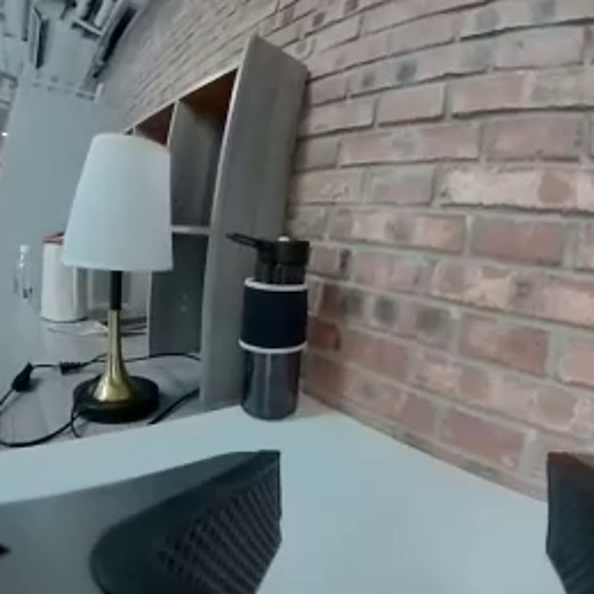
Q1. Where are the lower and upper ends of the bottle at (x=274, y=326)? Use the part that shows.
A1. (x=268, y=418) and (x=284, y=237)

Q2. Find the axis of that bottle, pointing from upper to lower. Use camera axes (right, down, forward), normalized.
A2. (-0.10, 0.99, 0.12)

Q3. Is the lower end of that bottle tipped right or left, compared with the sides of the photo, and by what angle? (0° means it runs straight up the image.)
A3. left by 5 deg

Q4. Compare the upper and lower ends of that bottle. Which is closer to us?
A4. upper

